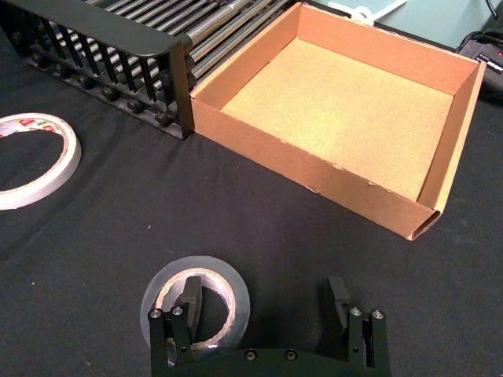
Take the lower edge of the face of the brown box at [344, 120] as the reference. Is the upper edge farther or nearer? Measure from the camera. farther
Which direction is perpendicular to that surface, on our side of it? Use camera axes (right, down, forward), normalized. x=0.04, y=-0.57, z=-0.82
